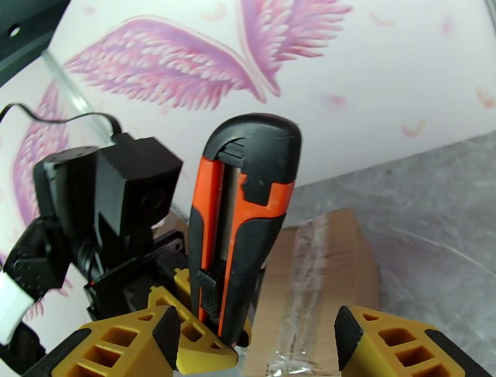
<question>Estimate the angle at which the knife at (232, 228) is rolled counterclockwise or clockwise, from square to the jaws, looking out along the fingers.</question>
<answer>clockwise by 14°</answer>
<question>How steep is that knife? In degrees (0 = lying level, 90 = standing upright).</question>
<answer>43°</answer>
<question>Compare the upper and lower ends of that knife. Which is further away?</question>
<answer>lower</answer>
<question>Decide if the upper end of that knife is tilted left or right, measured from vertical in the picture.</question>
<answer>right</answer>
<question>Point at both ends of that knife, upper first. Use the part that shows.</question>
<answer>(260, 111) and (207, 342)</answer>
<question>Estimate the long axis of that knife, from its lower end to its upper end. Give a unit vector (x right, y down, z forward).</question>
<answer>x=0.22, y=-0.90, z=-0.38</answer>
